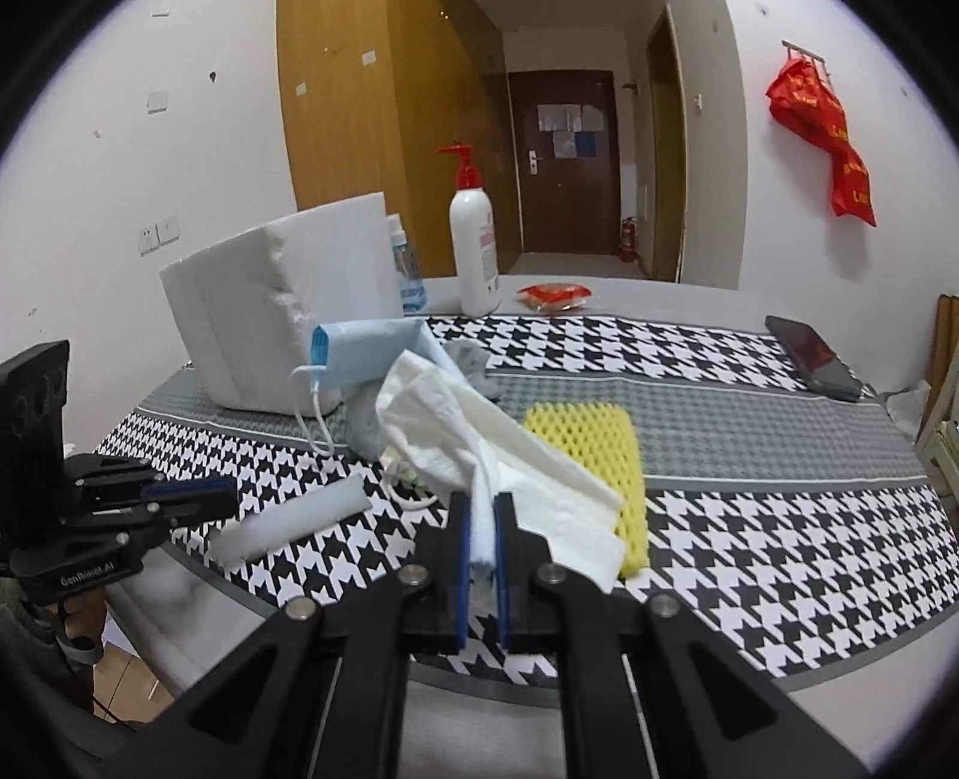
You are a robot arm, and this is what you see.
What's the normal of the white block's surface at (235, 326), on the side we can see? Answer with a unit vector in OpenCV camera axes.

x=-0.22, y=0.56, z=-0.80

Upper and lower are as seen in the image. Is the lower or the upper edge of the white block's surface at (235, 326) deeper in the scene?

lower

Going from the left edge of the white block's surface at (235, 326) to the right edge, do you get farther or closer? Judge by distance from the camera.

closer

